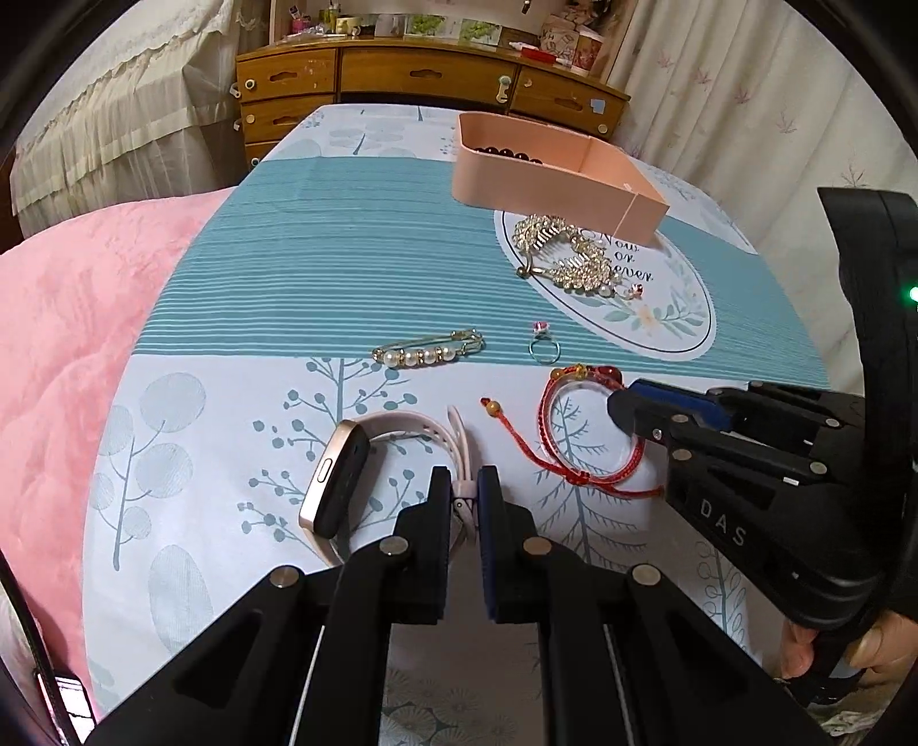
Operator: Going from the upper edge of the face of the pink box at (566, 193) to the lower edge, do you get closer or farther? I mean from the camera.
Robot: Farther
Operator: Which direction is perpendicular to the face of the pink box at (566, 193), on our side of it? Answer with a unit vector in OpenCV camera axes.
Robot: x=0.01, y=0.85, z=-0.53
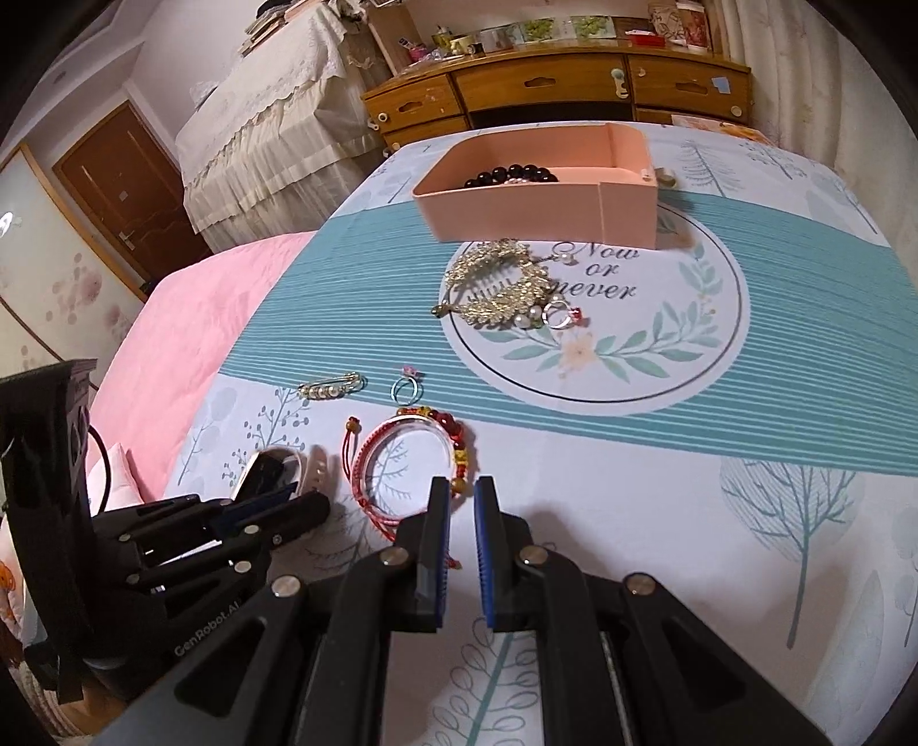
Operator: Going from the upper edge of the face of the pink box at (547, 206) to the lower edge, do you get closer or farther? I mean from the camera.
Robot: Farther
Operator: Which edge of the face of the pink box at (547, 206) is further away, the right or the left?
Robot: Left
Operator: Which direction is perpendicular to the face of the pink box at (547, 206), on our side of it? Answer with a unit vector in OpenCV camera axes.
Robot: x=-0.34, y=0.84, z=-0.43
